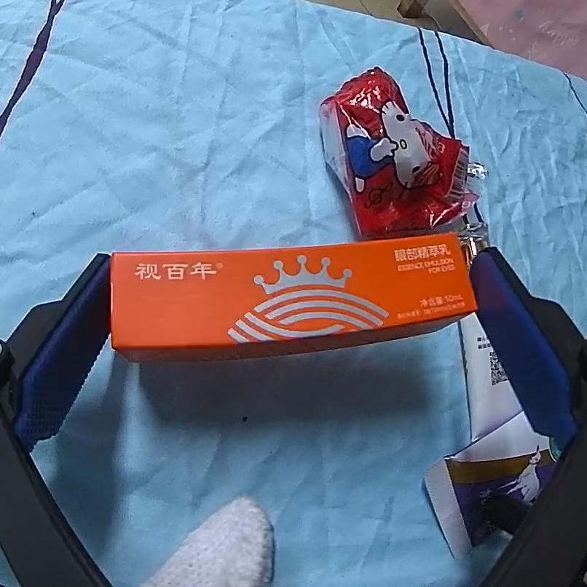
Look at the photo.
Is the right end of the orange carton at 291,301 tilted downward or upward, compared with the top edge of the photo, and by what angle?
Up by 4 degrees.

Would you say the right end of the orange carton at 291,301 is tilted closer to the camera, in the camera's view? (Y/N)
N

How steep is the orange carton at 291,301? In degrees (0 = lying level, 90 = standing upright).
11 degrees.

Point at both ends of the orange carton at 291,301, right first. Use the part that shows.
472,279 and 109,304

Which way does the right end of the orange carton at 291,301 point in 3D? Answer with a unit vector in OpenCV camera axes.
(0.98, -0.07, 0.17)

